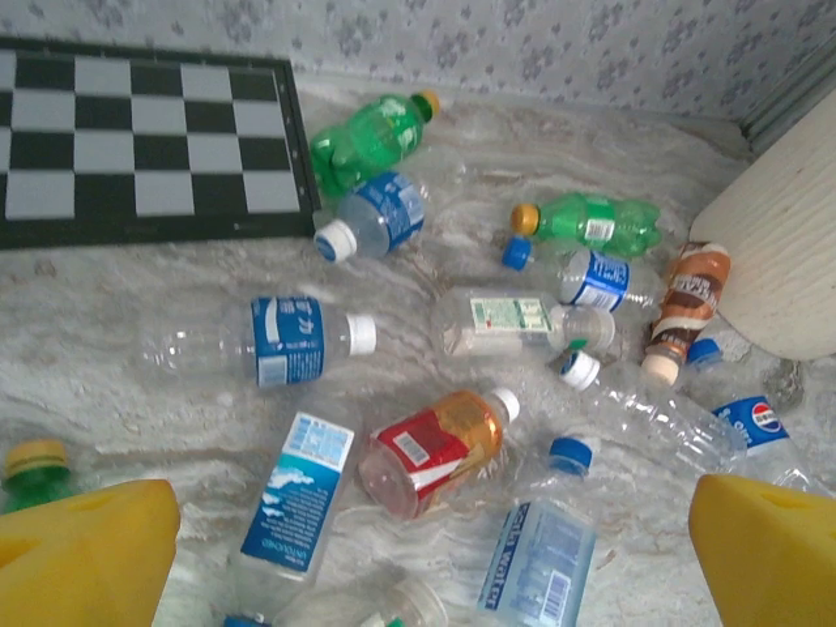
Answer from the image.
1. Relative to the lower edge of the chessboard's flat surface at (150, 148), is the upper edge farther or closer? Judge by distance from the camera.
farther
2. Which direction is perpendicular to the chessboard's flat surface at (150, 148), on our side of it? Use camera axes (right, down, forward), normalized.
(0.29, -0.43, -0.85)
